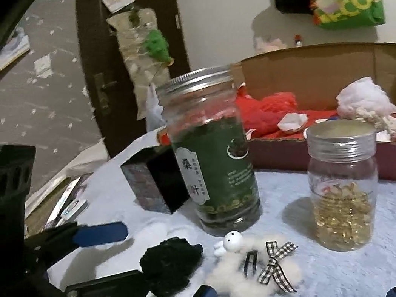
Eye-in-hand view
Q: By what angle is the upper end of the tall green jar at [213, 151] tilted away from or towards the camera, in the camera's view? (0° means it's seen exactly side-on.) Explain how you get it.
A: Ends: upper [195, 70]; lower [237, 232]
Axis, lower to upper (right, down, forward): [-0.29, -0.93, -0.21]
Result: 16° towards the camera
